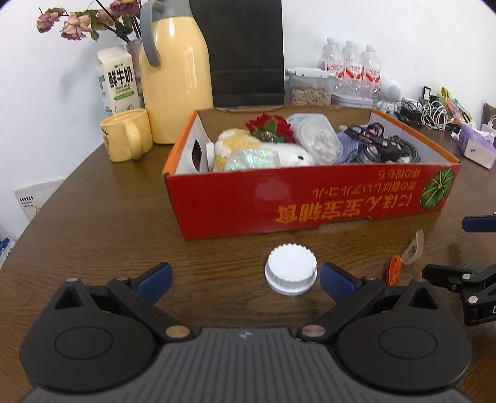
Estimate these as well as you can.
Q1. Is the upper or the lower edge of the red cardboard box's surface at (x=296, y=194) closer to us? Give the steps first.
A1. Normal (right, down, forward): [0.10, 0.62, -0.78]
Result: the upper edge

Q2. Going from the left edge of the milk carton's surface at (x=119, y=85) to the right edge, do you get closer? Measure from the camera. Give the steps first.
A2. Normal (right, down, forward): [0.72, 0.36, -0.60]
Result: no

